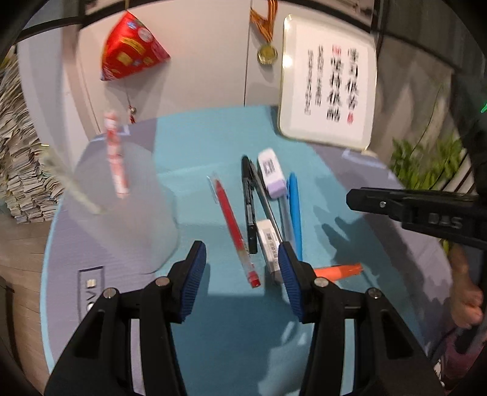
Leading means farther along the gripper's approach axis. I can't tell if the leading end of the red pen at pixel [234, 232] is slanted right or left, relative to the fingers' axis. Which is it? Left.
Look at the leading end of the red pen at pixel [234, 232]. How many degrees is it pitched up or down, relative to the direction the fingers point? 38° up.
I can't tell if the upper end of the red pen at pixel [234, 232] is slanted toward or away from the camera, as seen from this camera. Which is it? Away.
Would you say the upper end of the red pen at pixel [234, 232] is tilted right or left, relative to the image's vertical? Left.
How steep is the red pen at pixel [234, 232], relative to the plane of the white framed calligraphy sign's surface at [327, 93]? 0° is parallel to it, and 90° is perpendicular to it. 55°.
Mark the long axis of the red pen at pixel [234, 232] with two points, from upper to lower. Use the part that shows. [214, 176] and [256, 287]
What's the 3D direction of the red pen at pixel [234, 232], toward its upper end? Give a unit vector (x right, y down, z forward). [-0.34, -0.75, 0.56]
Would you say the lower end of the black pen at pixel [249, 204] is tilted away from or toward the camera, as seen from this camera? Toward.
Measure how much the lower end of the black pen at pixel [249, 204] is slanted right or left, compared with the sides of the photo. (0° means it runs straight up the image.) 5° right.
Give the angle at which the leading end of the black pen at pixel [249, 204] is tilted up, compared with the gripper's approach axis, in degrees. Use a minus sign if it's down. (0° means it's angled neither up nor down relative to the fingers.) 37
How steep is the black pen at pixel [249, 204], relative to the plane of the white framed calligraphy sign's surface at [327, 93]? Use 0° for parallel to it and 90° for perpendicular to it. 62°.
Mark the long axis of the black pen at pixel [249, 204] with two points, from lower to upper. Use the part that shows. [253, 253] and [244, 155]
